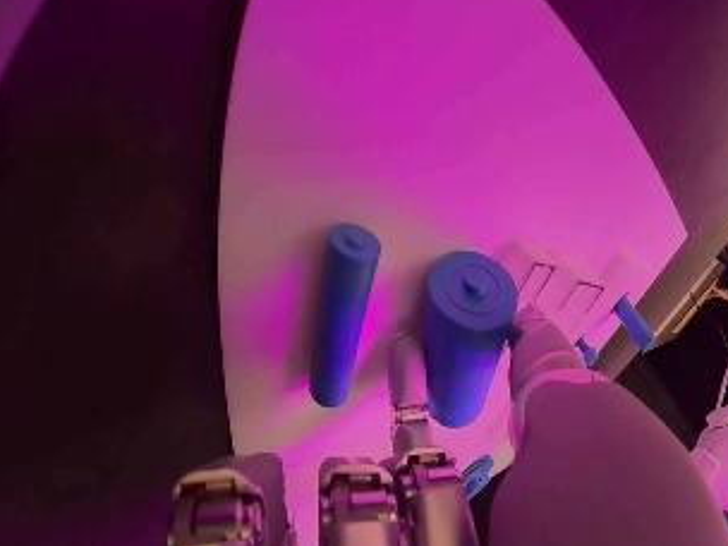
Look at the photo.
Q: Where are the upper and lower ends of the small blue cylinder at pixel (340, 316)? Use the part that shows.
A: (358, 226) and (327, 406)
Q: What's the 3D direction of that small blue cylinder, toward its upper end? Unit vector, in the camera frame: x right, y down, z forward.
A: x=0.22, y=-0.81, z=-0.54
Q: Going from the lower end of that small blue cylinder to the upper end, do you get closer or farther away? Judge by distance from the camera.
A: Closer.
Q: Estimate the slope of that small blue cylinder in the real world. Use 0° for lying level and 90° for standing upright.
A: 1°.
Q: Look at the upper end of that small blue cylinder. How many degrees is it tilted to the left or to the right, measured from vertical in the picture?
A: 10° to the right.
